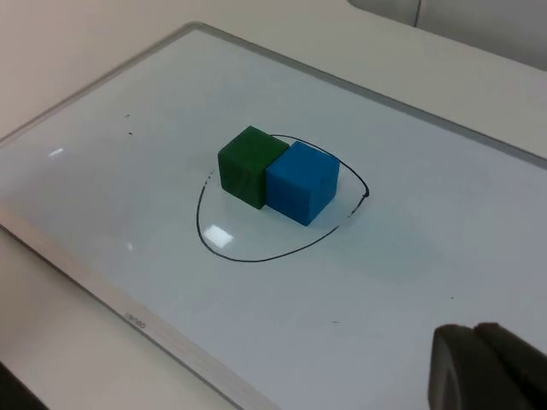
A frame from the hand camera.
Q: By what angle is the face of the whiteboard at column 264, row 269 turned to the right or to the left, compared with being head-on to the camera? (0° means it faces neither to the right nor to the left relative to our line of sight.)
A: To the left by 1°
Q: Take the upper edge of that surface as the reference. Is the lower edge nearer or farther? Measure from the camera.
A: Nearer
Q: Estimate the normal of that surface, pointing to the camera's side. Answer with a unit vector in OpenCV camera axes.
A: [0.00, -0.69, -0.73]
